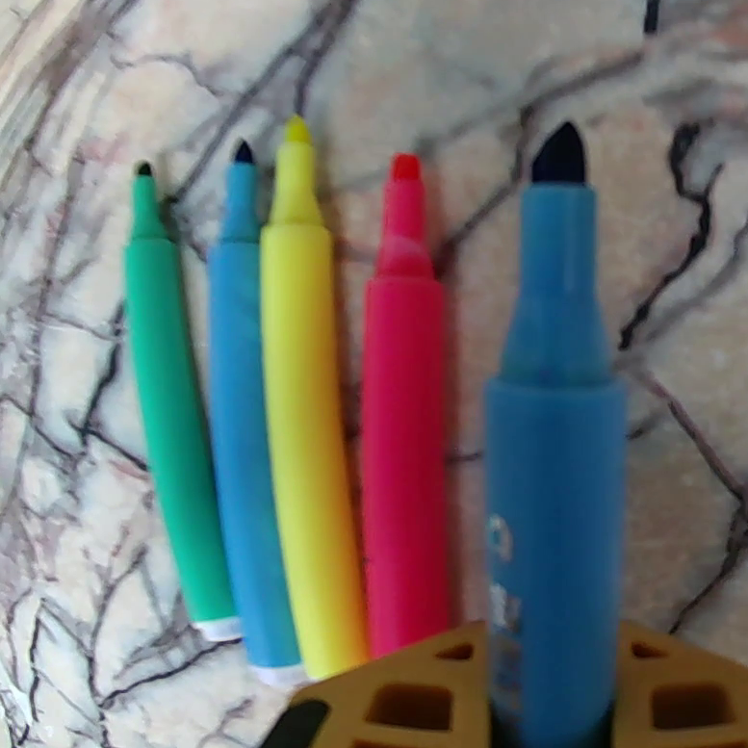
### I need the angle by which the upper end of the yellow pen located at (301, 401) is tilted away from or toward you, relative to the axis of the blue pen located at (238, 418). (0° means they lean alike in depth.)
0°

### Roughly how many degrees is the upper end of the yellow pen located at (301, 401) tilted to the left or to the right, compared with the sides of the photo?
4° left

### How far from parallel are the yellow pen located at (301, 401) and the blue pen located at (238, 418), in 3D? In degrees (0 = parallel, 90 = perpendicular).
0°

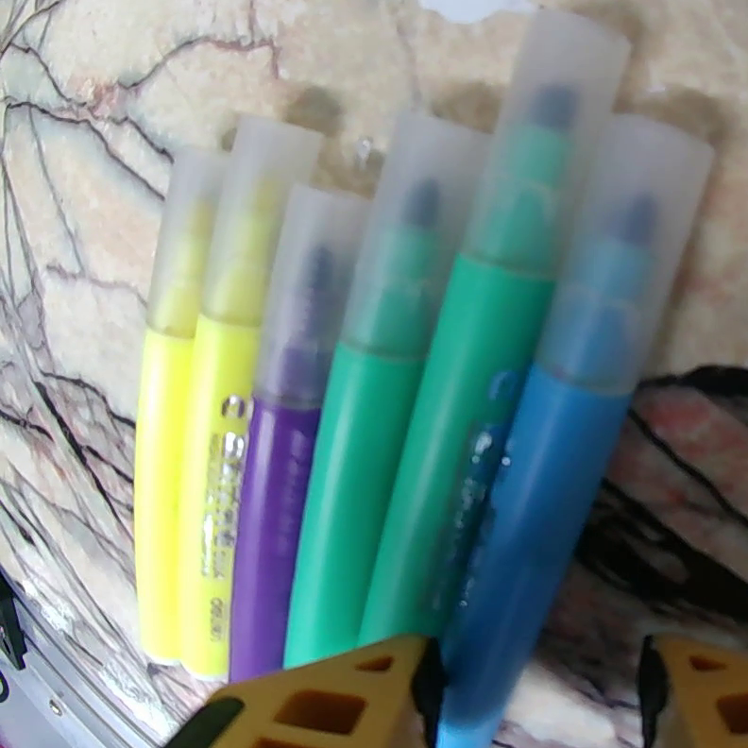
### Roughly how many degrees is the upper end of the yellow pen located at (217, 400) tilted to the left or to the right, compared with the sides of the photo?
7° right

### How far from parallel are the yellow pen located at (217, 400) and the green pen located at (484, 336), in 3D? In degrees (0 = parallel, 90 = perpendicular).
3°

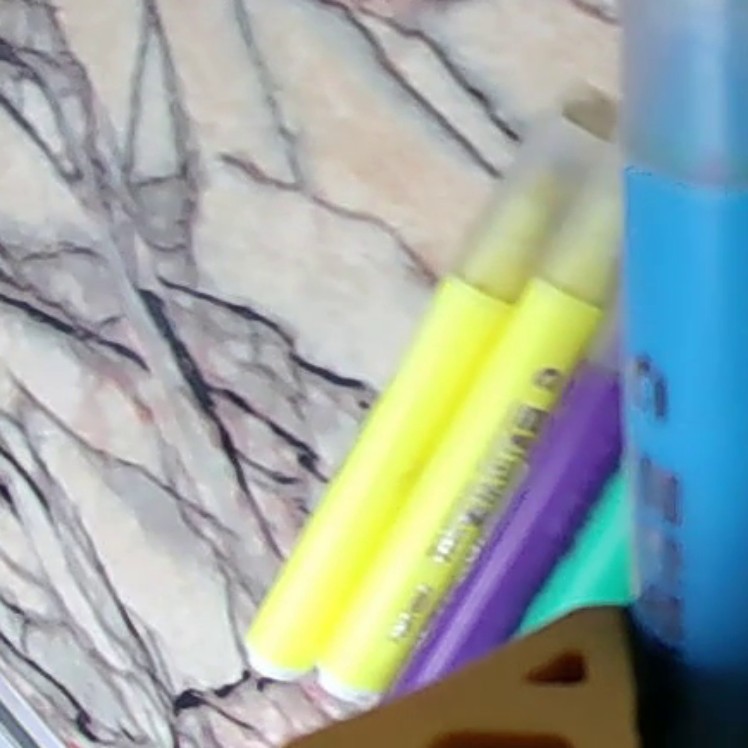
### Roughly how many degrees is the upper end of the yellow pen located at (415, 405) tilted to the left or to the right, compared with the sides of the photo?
29° right

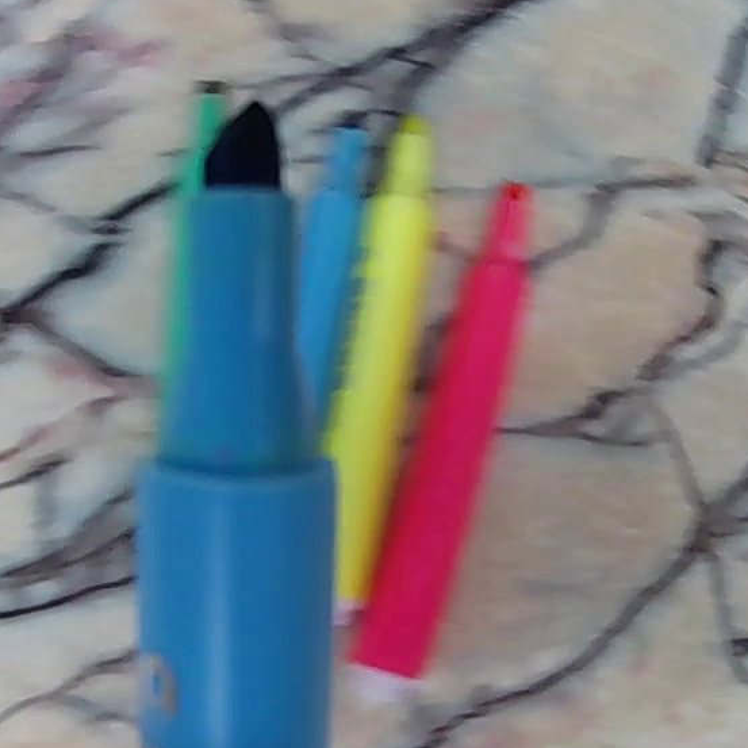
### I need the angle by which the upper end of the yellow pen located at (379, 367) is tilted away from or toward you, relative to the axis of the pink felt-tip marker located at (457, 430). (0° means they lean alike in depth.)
0°

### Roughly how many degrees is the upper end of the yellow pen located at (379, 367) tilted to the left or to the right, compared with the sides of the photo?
8° right

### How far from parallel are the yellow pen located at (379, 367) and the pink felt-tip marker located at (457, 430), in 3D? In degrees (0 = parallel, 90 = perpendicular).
9°

